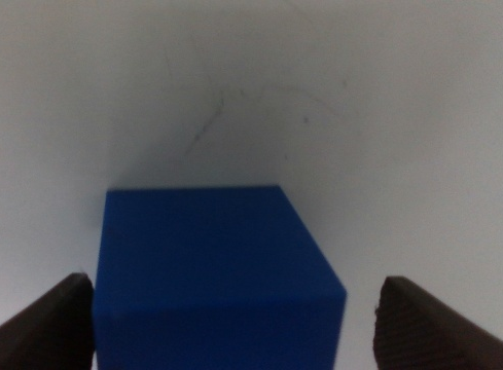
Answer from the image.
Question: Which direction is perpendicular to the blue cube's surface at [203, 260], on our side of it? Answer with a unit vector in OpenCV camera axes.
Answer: [0.13, -0.90, -0.41]

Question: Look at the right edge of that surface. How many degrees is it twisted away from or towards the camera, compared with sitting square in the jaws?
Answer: Away by 5°.

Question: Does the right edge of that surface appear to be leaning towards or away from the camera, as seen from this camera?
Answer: Away.

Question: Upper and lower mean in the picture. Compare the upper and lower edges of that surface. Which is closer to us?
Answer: Lower.

